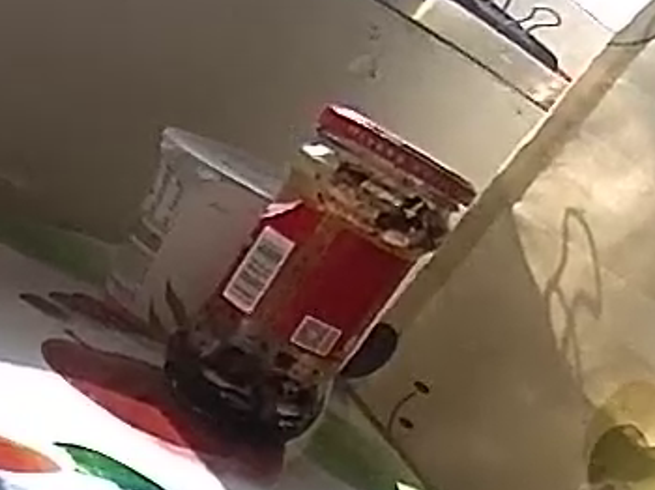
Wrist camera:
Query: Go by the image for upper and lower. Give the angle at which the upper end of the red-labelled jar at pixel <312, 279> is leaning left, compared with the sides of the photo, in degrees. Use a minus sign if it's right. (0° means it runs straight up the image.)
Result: -32
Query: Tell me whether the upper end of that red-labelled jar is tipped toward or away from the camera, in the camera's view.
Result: Toward the camera.
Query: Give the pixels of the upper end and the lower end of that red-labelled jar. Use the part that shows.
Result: <403, 138> and <225, 424>
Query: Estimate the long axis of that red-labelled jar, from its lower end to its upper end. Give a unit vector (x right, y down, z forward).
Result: (0.49, -0.86, -0.11)
